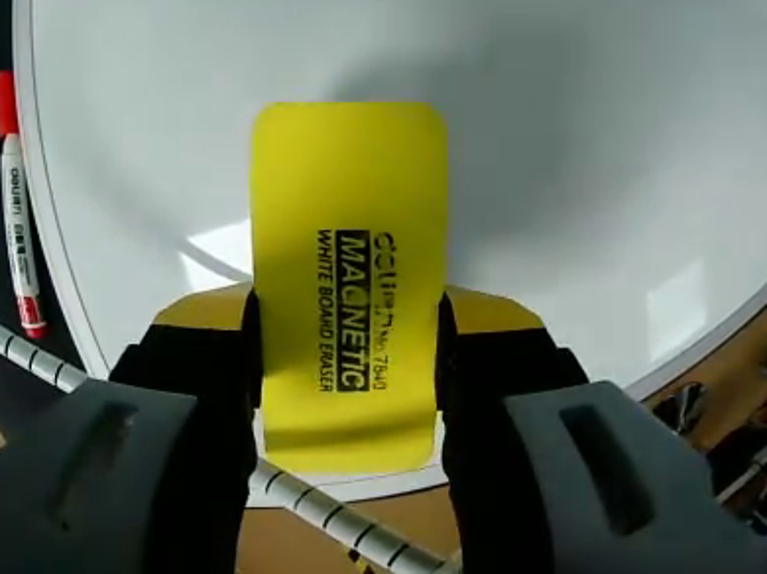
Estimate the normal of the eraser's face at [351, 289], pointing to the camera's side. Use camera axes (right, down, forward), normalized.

[0.12, 0.26, -0.96]

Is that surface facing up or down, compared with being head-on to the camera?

down

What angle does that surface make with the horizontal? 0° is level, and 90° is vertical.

6°

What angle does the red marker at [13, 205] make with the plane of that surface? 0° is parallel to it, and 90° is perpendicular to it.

3°

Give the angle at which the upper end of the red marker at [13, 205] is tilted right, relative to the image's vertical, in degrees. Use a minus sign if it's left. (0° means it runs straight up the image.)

-6

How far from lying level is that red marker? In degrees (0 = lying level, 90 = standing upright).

0°

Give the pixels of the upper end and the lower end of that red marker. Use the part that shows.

[10, 69] and [39, 338]

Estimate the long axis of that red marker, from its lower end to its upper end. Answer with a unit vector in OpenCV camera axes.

[-0.08, -0.94, -0.32]

